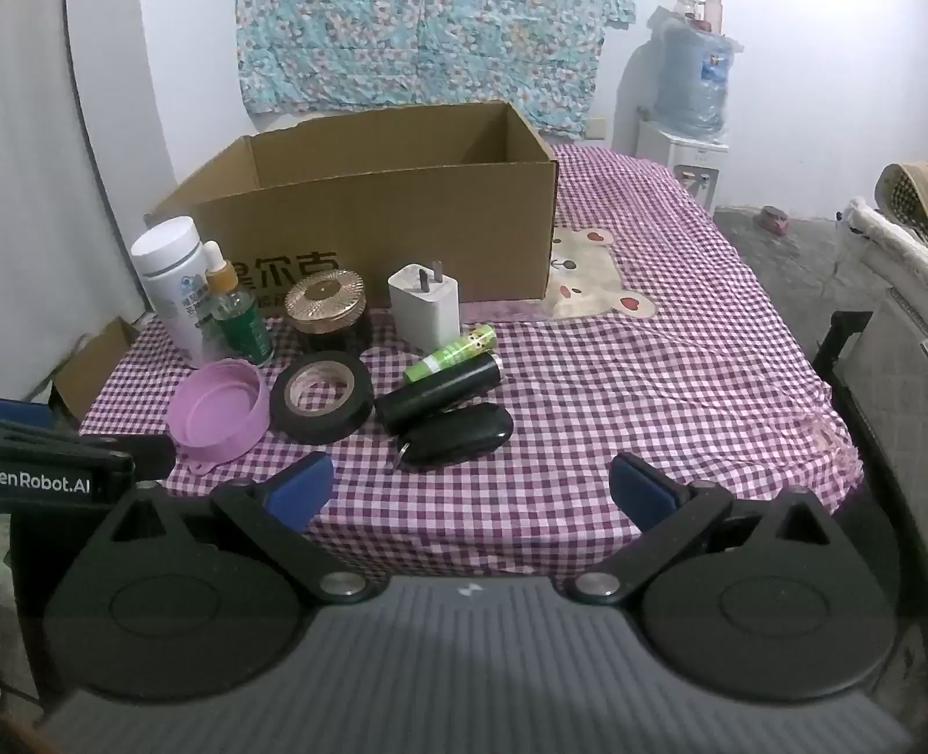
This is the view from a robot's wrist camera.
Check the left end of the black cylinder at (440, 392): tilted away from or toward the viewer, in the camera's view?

toward the viewer

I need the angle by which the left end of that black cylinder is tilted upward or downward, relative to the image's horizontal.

downward by 26°

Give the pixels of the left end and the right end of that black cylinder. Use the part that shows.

(378, 422) and (501, 362)

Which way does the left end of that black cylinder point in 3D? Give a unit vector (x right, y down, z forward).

[-0.88, 0.43, -0.21]

